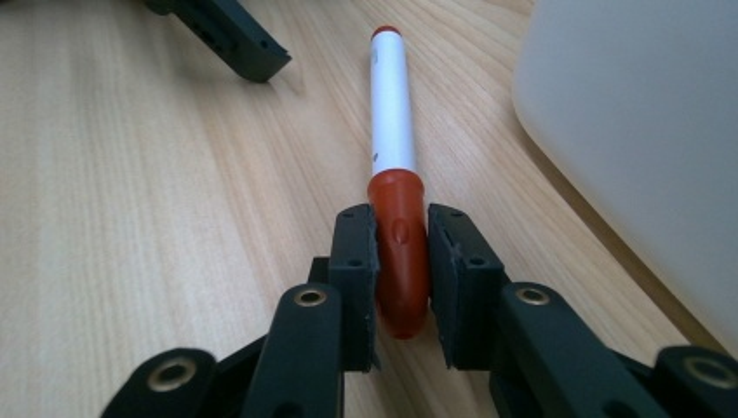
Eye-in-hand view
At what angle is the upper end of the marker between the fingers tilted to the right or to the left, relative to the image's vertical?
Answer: 5° left
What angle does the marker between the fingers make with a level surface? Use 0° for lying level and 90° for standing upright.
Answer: 1°
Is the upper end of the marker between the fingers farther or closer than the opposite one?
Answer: farther
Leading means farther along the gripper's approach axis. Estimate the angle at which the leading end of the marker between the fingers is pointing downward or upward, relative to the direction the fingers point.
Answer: 40° up
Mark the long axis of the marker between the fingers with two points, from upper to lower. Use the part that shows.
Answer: (383, 26) and (408, 338)
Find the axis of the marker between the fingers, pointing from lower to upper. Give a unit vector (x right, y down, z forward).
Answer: (-0.02, -0.84, 0.55)
